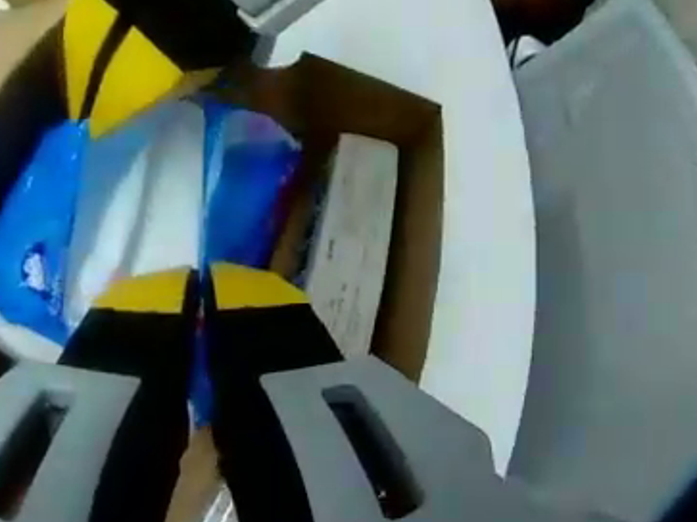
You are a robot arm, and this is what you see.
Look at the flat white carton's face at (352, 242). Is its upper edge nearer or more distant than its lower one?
More distant.

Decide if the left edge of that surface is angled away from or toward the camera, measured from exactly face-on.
Toward the camera.

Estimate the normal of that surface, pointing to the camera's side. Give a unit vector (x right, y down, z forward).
[0.36, -0.25, -0.90]

